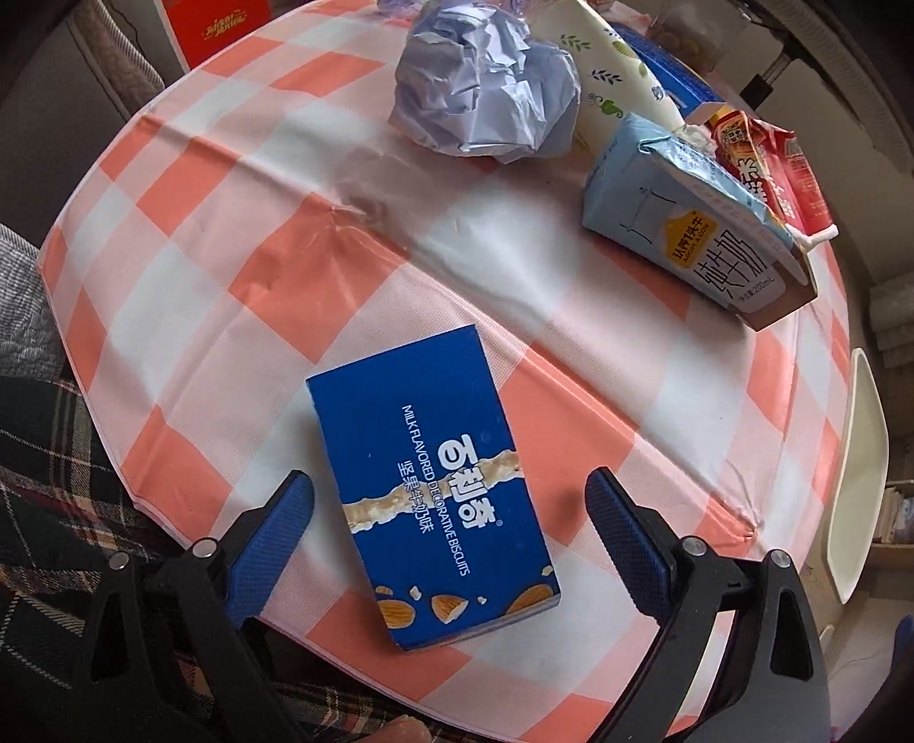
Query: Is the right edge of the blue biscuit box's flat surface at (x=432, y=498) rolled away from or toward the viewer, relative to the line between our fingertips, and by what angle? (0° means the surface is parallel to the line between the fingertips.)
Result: 2° away from the viewer
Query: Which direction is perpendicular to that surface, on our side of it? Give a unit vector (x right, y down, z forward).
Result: (0.07, -0.18, -0.98)
